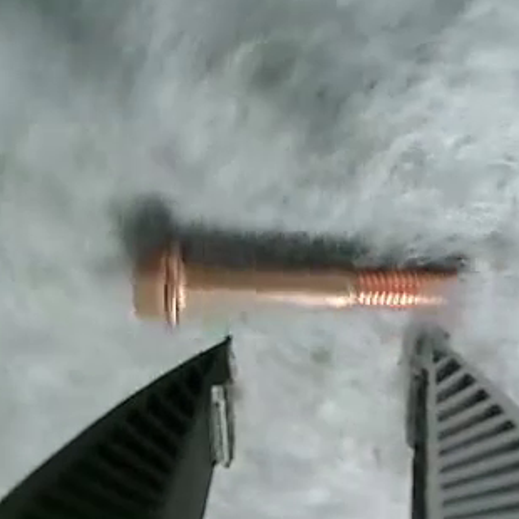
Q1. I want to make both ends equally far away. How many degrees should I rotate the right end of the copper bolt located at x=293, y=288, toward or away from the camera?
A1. 0°

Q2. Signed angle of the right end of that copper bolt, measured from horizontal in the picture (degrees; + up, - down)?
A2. -1

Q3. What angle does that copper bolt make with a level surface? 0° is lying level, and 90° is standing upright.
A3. 1°

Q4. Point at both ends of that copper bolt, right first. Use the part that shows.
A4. x=456, y=291 and x=134, y=285

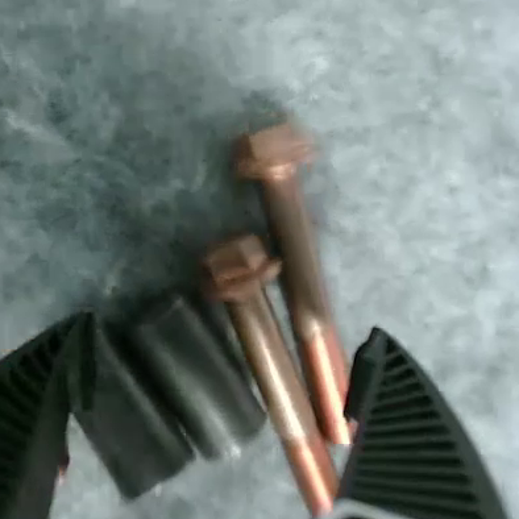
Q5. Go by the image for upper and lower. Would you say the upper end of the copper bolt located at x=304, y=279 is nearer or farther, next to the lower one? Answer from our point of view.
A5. Nearer

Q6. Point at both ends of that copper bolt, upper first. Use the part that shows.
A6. x=269, y=127 and x=343, y=444

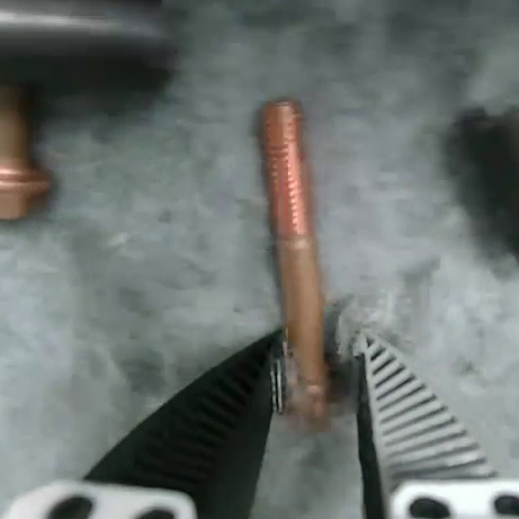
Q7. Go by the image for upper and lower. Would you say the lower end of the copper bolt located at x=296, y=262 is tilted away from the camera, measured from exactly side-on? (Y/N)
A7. Y

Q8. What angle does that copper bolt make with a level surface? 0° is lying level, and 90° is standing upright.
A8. 5°

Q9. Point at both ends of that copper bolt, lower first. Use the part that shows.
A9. x=314, y=422 and x=278, y=100

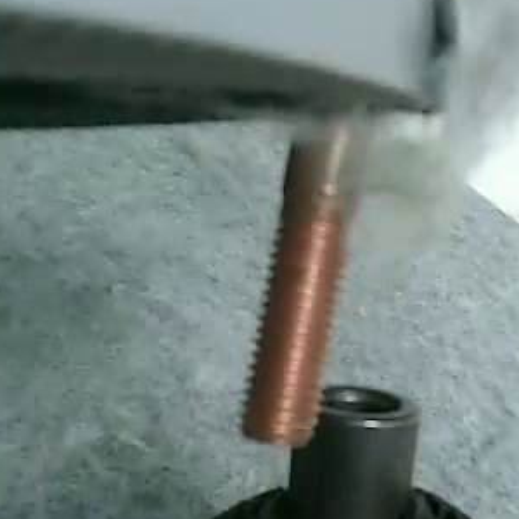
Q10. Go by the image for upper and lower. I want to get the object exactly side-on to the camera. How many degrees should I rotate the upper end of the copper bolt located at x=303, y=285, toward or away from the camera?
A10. Turn it 4° away from the camera

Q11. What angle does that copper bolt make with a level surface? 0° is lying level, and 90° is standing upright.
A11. 55°

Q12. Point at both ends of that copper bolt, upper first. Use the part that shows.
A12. x=329, y=120 and x=278, y=444

